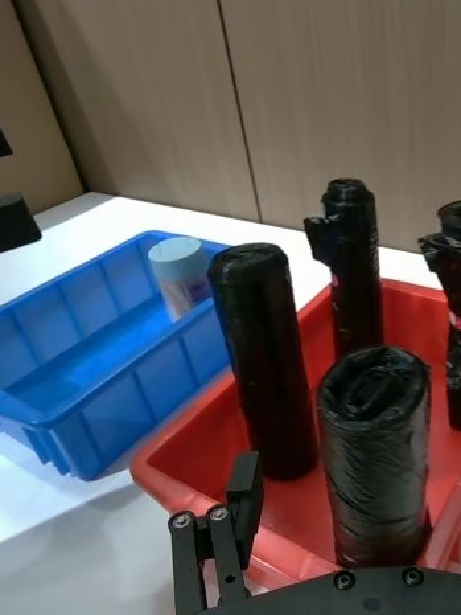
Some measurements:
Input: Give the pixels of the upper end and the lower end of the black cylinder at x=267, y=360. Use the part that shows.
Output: x=244, y=245 and x=291, y=479
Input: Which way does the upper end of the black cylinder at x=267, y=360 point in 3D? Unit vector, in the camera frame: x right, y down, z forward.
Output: x=-0.19, y=-0.86, z=-0.48
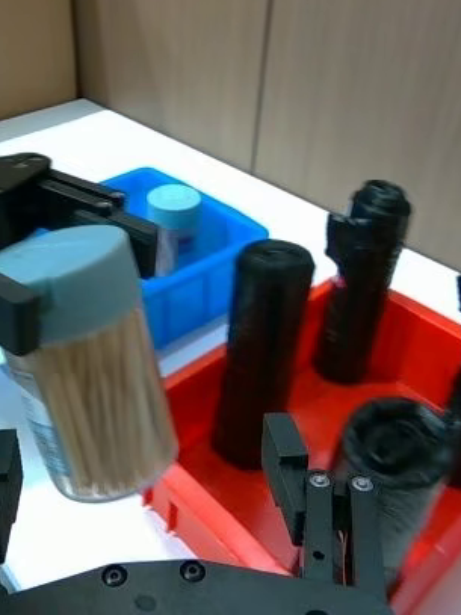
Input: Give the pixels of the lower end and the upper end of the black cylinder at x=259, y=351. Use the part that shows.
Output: x=232, y=465 and x=284, y=241
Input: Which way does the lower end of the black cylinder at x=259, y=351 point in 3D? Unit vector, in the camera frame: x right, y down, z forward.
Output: x=-0.15, y=0.79, z=0.59
